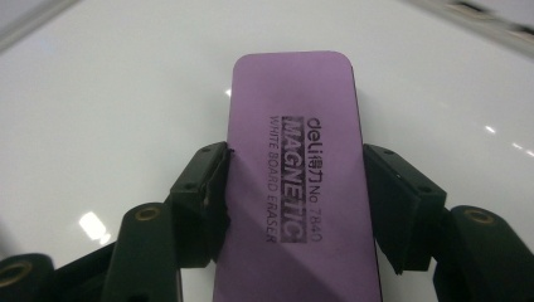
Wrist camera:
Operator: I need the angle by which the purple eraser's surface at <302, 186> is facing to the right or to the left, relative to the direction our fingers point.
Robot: 6° left
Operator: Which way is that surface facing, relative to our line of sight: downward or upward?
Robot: up
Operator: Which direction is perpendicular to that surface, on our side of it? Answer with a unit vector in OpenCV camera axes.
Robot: x=-0.07, y=-0.36, z=-0.93
